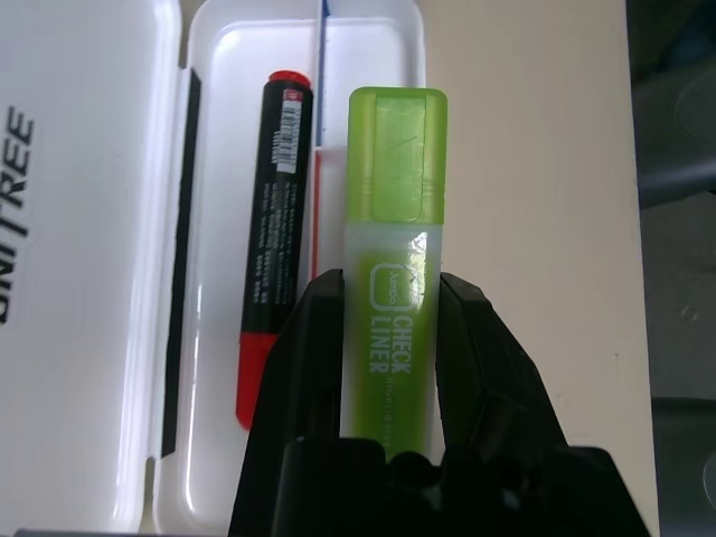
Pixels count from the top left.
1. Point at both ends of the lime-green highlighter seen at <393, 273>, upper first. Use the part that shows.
<400, 88> and <385, 457>
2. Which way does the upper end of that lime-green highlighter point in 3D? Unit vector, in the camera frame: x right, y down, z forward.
[0.04, -1.00, -0.02]
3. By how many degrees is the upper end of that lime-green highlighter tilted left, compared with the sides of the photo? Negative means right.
-2
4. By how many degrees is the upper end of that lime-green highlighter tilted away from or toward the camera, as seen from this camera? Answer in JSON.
{"direction": "toward", "degrees": 2}
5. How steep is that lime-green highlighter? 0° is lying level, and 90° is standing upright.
9°.
